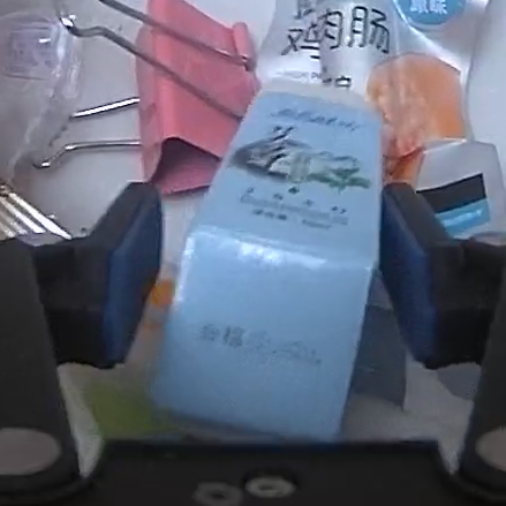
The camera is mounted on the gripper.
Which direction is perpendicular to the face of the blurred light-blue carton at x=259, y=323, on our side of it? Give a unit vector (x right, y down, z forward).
x=-0.10, y=-0.02, z=-0.99

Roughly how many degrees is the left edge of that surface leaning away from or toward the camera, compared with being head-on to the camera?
away from the camera by 5 deg

